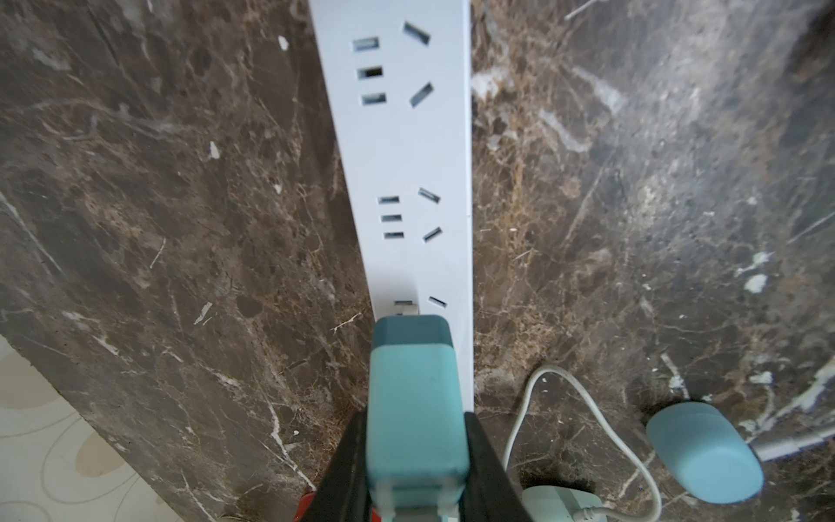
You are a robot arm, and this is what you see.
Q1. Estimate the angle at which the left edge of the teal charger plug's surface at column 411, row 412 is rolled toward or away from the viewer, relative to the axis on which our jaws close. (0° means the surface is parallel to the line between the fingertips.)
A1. 1° away from the viewer

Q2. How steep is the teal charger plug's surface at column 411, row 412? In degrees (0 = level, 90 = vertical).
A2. 76°

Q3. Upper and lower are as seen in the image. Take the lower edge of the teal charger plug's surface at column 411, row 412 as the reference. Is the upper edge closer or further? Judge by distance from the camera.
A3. further

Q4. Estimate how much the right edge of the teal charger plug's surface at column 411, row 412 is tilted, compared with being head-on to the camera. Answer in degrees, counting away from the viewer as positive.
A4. -2

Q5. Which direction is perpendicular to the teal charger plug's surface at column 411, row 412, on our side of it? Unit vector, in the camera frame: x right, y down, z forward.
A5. (-0.01, -0.72, -0.69)

